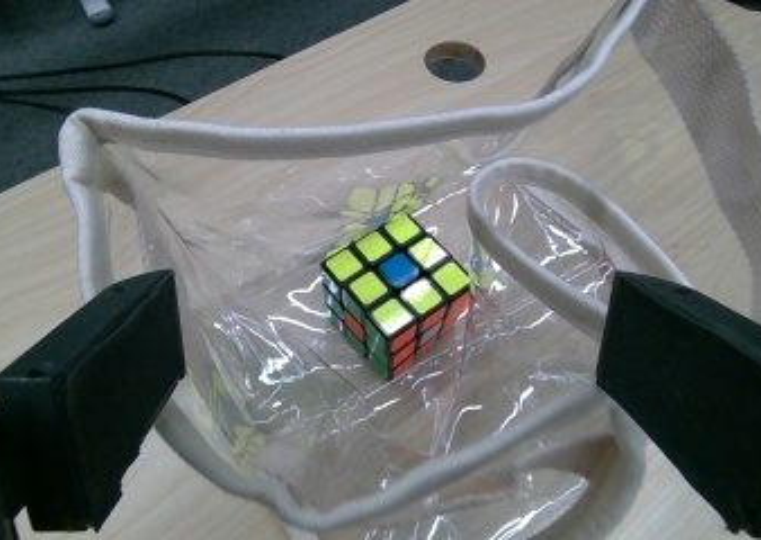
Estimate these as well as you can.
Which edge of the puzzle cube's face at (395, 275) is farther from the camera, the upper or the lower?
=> Upper.
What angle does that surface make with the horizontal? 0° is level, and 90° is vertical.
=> 2 degrees.
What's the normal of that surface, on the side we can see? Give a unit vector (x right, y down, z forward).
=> (0.08, -0.48, -0.88)
